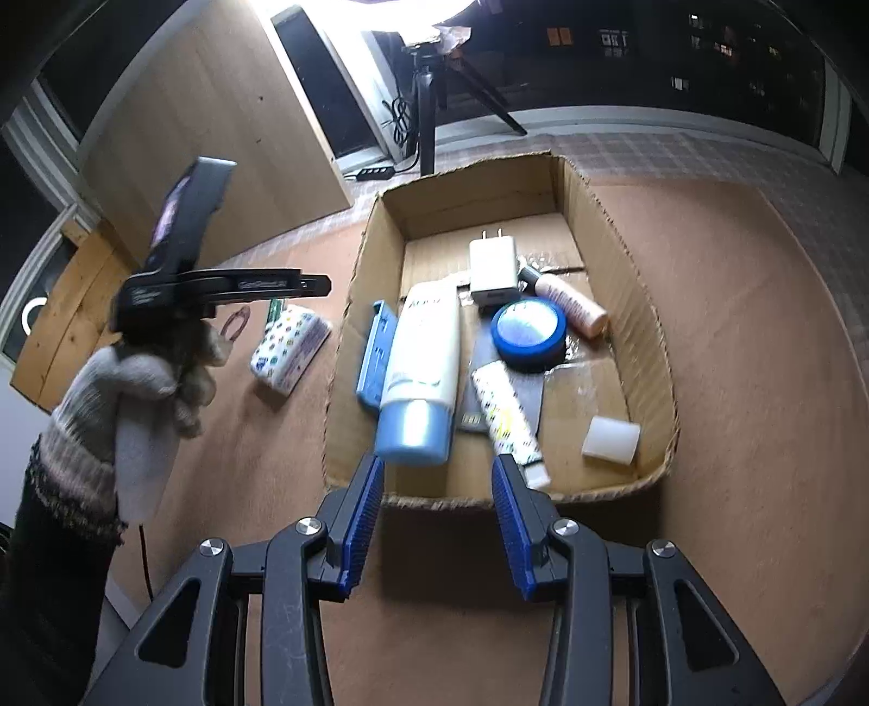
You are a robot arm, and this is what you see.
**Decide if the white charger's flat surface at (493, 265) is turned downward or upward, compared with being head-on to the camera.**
up

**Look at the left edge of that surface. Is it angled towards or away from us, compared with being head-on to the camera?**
away

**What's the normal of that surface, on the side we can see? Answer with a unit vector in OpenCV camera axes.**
(-0.36, -0.35, -0.86)

